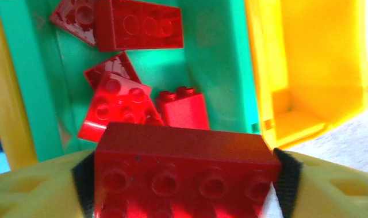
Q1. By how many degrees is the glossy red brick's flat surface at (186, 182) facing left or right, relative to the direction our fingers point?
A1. 3 degrees right

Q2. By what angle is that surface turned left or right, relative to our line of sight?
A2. 3 degrees right

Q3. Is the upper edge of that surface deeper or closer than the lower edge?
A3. Closer

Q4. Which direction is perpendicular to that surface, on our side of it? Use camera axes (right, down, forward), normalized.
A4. [0.03, 0.39, -0.92]

